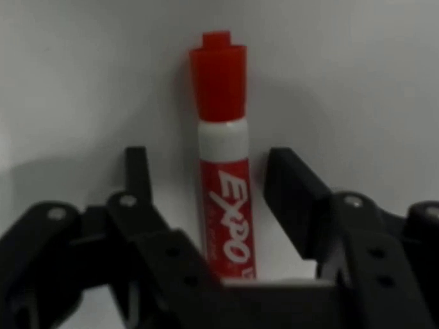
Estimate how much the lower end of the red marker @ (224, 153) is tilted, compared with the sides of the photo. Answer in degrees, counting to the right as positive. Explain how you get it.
Ends: lower (230, 279); upper (218, 31)
Result: 3
